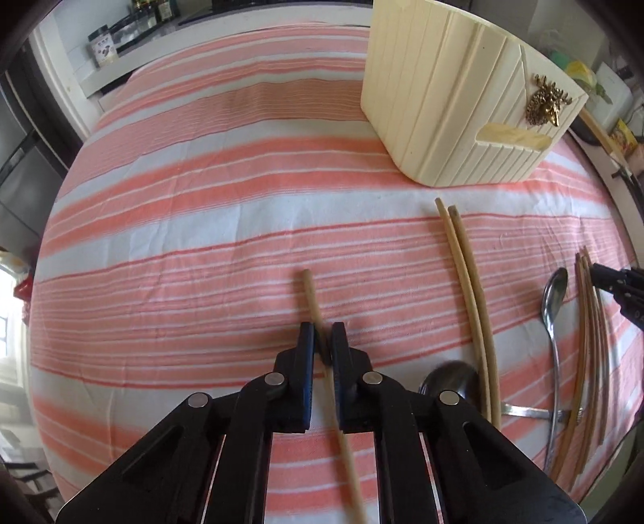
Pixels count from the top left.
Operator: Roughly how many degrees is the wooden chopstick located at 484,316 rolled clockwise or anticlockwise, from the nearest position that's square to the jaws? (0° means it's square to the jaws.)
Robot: anticlockwise by 8°
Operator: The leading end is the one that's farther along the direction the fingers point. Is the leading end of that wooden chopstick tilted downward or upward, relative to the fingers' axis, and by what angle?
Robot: up by 53°
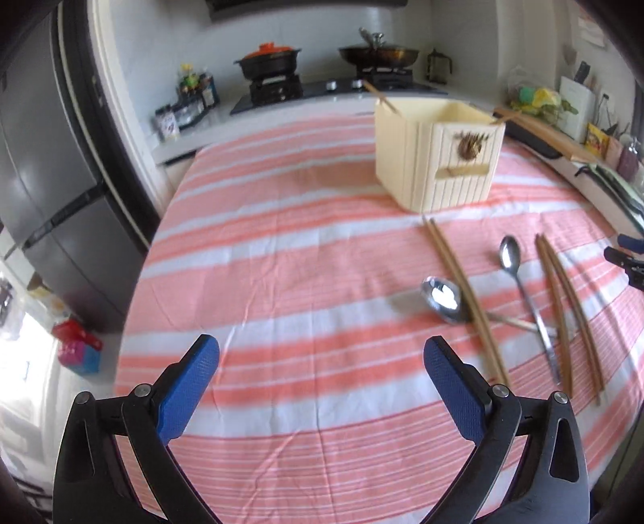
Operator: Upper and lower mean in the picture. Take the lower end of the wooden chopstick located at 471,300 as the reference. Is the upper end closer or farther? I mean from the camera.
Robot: farther
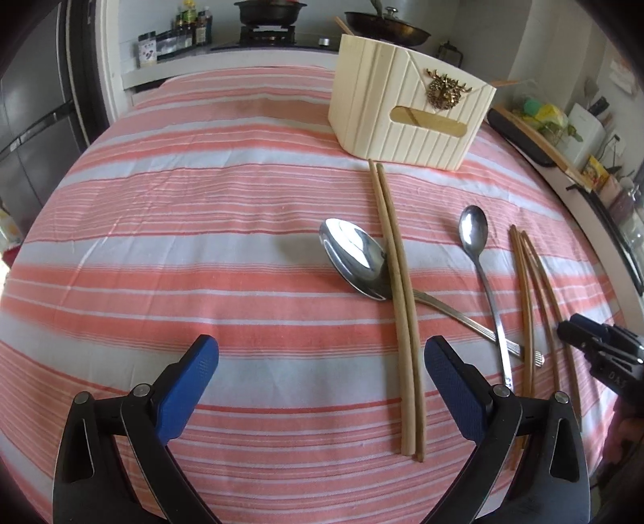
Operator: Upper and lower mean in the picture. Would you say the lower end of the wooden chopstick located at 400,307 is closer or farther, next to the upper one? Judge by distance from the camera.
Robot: closer
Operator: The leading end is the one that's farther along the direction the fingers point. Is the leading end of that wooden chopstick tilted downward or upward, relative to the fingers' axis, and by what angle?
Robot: up by 42°
